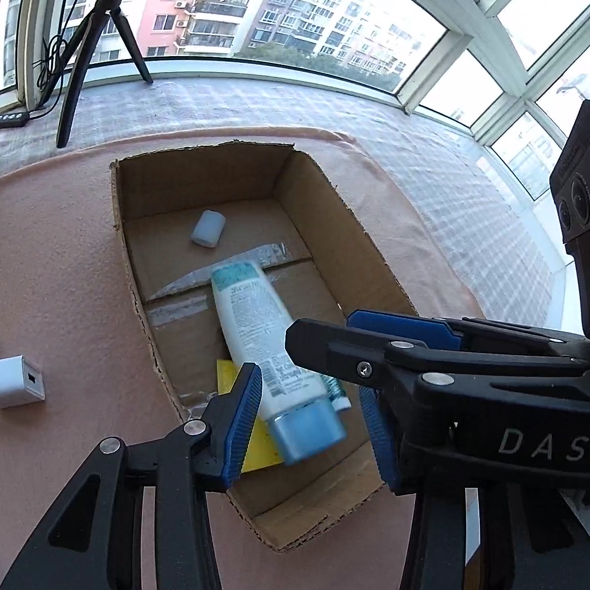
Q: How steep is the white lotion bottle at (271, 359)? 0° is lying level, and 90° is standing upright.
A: 7 deg
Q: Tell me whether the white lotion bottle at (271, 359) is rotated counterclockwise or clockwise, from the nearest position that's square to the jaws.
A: counterclockwise
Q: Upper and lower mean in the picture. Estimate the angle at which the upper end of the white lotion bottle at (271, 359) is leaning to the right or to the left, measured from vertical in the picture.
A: 26 deg to the left
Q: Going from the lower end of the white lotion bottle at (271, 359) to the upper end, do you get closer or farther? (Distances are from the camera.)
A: farther
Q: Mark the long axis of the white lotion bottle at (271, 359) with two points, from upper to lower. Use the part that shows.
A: (228, 263) and (319, 451)
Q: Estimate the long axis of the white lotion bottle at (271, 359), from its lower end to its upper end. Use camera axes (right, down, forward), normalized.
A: [-0.44, -0.80, 0.40]
